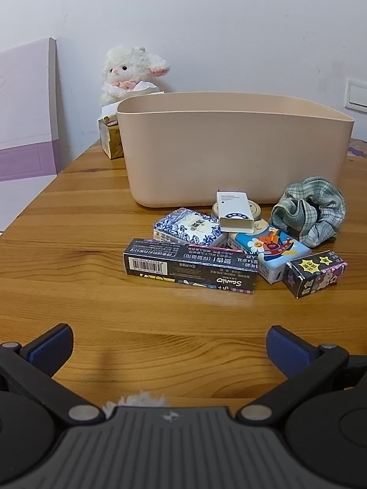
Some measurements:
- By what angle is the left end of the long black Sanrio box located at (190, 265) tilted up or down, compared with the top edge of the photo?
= up by 9 degrees
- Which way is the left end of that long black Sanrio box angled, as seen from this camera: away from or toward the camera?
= away
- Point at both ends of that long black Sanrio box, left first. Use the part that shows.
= (123, 254) and (257, 275)
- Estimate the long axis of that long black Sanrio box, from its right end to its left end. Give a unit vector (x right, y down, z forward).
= [-0.96, -0.14, 0.22]
